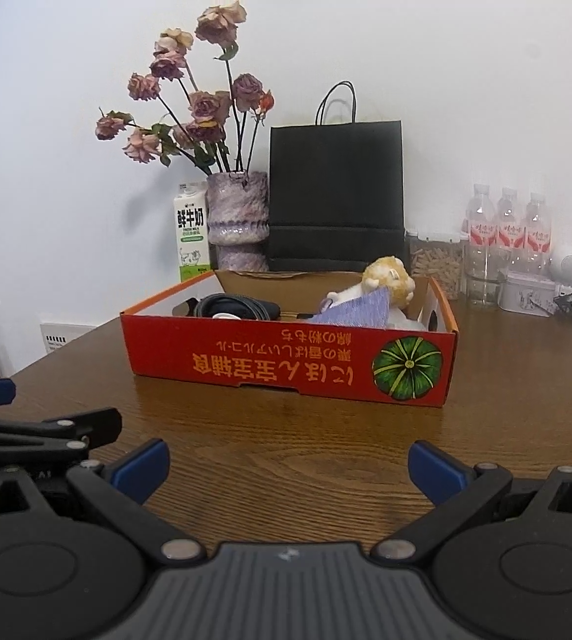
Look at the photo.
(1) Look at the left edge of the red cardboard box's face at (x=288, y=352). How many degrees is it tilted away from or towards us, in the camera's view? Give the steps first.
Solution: Normal (right, down, forward): (-0.27, 0.36, -0.89)
Result: Away by 17°
